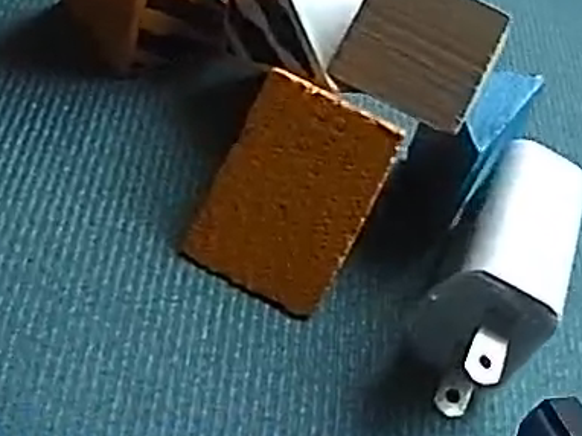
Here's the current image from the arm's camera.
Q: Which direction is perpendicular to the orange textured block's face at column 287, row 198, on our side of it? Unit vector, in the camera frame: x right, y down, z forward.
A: (-0.02, 0.05, -1.00)
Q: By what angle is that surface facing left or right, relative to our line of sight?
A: Left by 1°.
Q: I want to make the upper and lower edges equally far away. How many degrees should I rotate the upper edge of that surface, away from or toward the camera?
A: Turn it away from the camera by 2°.
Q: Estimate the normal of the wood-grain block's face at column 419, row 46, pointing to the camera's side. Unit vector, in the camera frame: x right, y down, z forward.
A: (-0.13, -0.07, -0.99)
